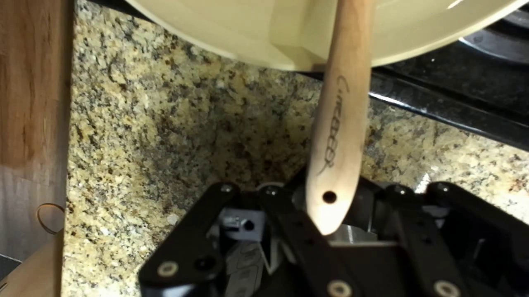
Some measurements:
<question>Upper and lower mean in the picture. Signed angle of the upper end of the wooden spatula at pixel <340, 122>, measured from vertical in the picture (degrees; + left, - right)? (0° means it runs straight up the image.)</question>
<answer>-7</answer>
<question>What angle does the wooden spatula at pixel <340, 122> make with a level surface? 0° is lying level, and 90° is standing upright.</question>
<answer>23 degrees</answer>
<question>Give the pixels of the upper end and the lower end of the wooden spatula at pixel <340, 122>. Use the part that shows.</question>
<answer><356, 0> and <326, 234></answer>
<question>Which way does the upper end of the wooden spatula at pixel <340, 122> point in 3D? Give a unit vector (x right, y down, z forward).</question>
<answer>(0.12, -0.99, -0.02)</answer>
